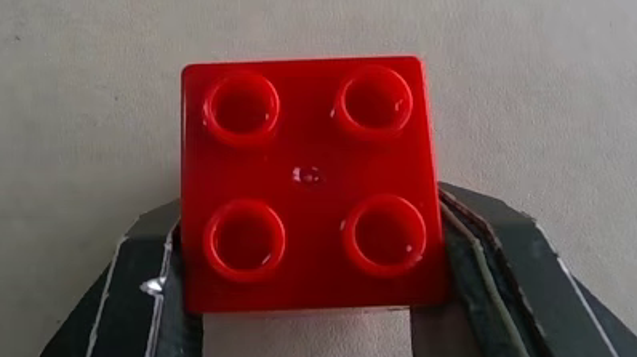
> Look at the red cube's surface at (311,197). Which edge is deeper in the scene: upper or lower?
the upper edge
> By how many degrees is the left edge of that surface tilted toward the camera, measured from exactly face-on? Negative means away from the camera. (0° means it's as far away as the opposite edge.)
1
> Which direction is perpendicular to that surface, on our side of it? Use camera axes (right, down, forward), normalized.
[0.02, -0.19, -0.98]
